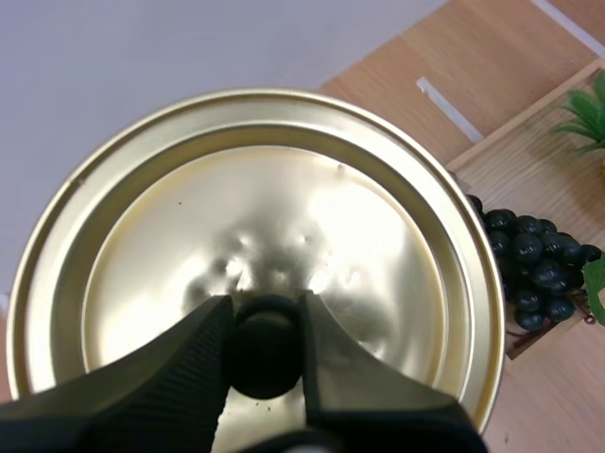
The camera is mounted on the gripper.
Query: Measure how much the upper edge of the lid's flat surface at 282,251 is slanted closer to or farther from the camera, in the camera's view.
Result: Farther from the camera by 1 degree
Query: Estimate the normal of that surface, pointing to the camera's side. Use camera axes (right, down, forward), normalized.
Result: x=0.04, y=-0.09, z=-0.99
